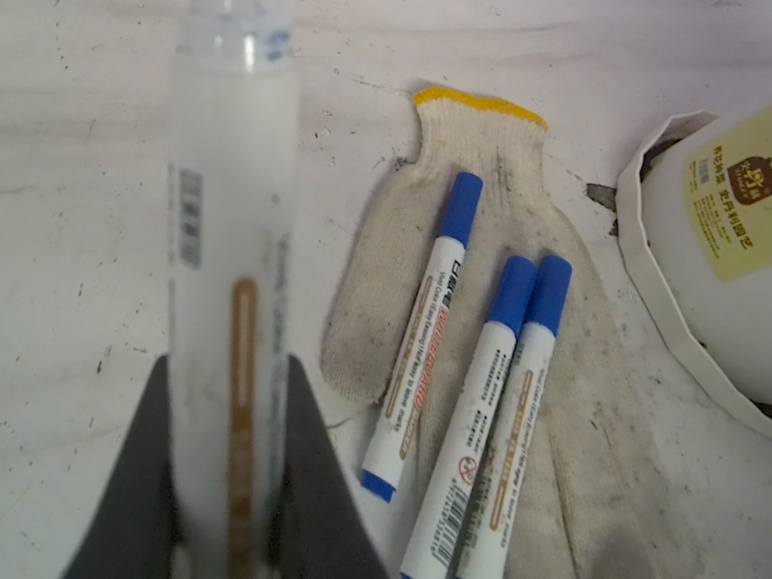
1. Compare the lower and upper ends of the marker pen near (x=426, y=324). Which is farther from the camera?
Upper.
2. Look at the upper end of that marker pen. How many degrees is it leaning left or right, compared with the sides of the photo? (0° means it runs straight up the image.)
17 degrees right.
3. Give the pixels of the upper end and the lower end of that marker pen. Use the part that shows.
(x=471, y=173) and (x=374, y=494)
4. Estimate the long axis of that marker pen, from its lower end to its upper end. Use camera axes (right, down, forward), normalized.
[0.37, -0.88, 0.31]
